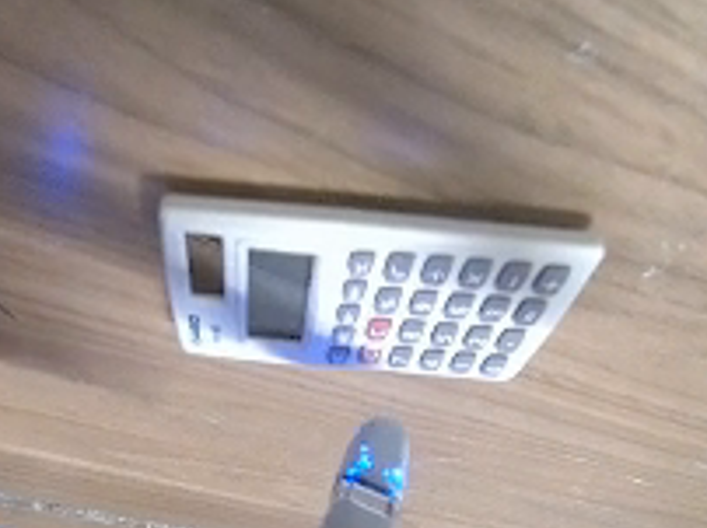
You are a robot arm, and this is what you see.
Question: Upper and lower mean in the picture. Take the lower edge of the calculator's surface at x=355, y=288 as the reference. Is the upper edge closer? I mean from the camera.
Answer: yes

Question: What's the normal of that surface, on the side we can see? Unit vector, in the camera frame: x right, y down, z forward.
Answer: (-0.02, 0.82, -0.58)

